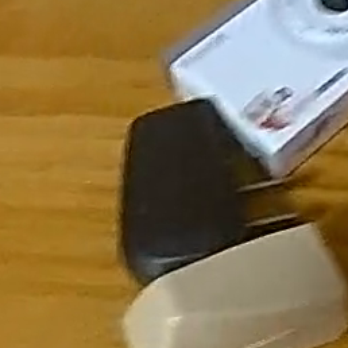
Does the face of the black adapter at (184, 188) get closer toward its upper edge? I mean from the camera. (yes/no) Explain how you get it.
Normal (right, down, forward): (-0.19, -0.54, -0.82)
Result: No
